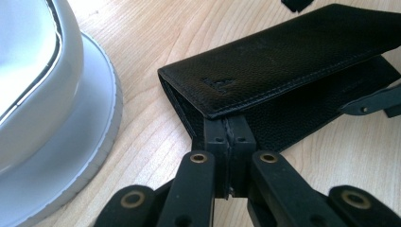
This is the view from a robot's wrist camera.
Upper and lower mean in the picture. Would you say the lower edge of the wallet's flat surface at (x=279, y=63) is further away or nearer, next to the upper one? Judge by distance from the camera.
Nearer
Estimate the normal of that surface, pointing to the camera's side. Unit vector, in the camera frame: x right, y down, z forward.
x=-0.15, y=-0.72, z=-0.67
